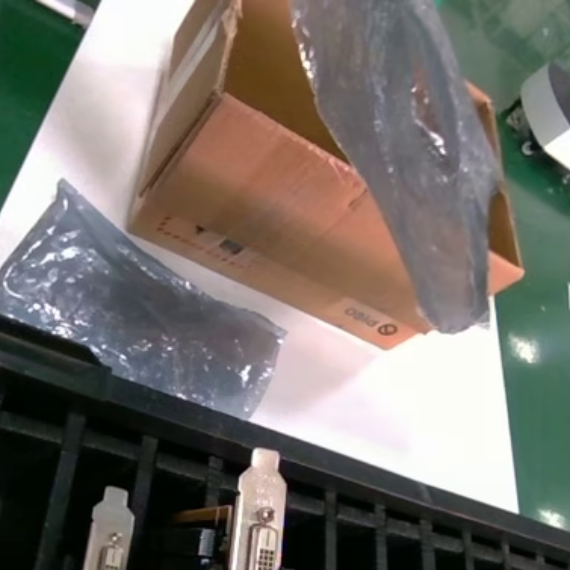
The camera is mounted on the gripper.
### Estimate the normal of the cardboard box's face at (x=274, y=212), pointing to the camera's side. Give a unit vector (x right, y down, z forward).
x=-0.06, y=0.79, z=-0.61

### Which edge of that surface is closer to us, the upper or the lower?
The upper edge

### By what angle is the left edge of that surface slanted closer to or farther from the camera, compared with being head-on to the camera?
6 degrees farther from the camera

